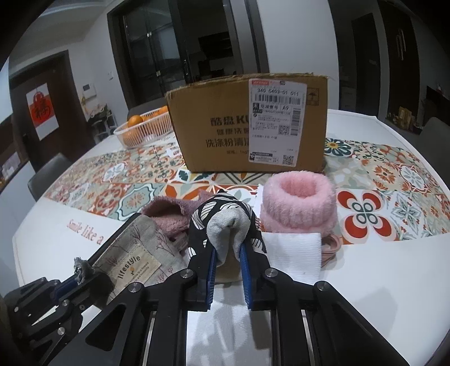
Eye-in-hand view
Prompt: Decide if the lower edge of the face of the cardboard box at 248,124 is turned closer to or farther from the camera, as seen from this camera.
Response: Farther from the camera

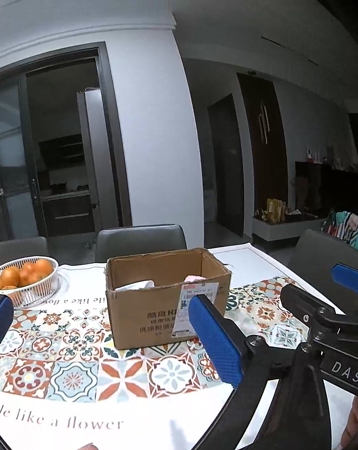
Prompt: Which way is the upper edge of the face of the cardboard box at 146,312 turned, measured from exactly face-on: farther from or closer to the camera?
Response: Closer to the camera

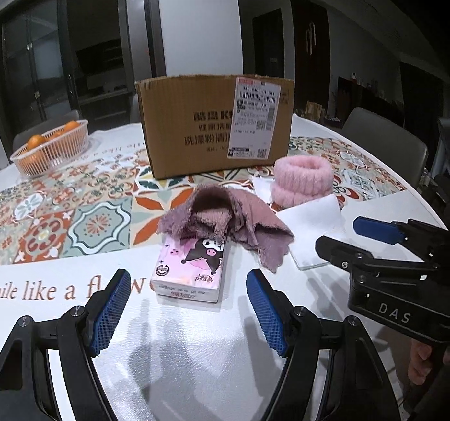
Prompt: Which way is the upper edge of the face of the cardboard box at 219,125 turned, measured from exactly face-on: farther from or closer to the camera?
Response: Closer to the camera

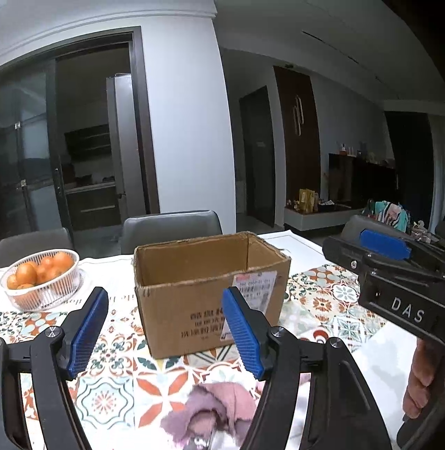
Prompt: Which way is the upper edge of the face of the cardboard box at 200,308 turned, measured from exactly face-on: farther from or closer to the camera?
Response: Closer to the camera

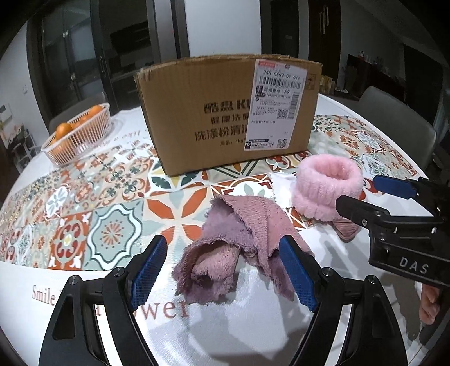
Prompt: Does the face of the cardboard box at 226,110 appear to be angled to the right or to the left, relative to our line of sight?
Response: To the right

